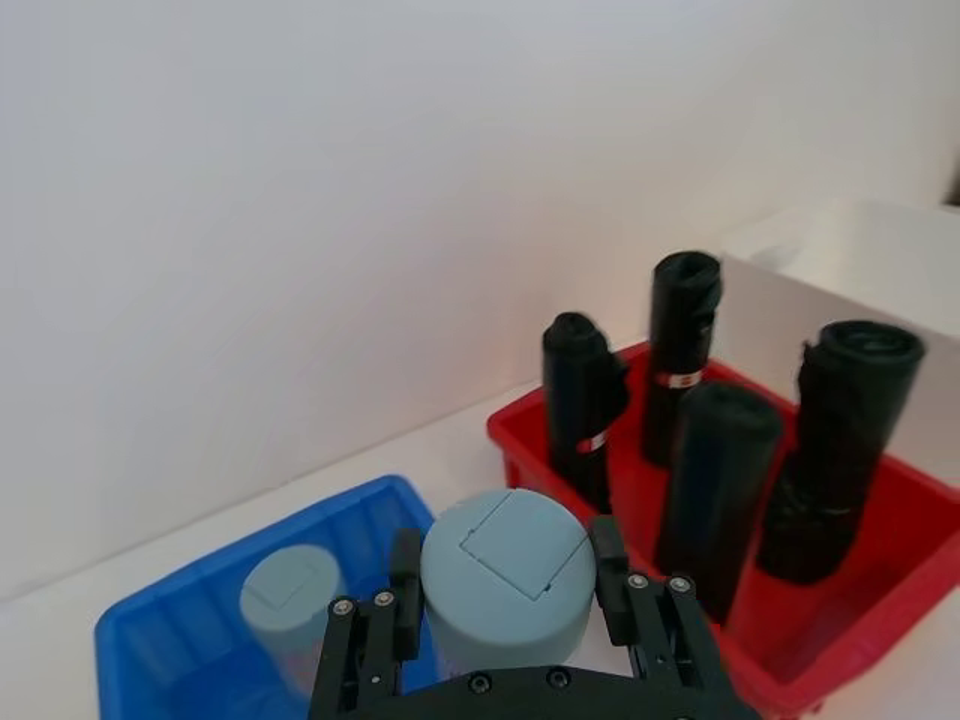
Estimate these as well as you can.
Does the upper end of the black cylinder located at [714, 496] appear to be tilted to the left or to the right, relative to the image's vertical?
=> Right
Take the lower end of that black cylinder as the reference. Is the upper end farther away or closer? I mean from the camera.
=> Closer
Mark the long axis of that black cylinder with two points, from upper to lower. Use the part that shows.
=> [736, 384] and [690, 613]
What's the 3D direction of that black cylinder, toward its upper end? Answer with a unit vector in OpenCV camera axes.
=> x=-0.05, y=-0.86, z=-0.51
